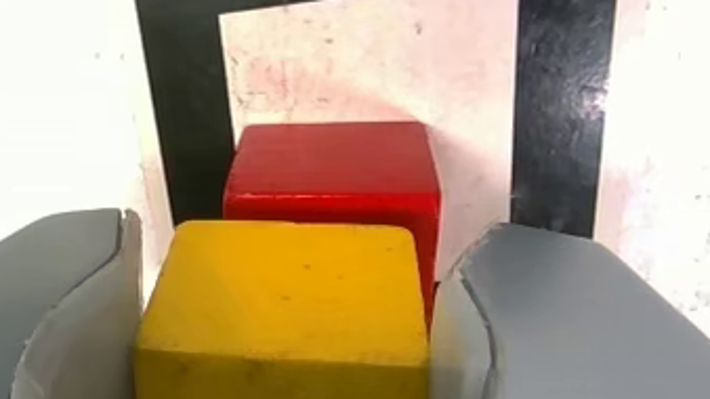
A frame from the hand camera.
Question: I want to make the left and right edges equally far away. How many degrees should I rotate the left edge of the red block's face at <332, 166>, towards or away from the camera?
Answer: 0°.

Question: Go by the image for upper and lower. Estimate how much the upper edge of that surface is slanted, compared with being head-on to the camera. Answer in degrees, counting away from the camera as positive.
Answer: 68

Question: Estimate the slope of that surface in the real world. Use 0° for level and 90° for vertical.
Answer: 89°.

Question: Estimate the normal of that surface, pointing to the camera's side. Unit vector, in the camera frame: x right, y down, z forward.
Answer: x=0.02, y=-0.91, z=-0.42

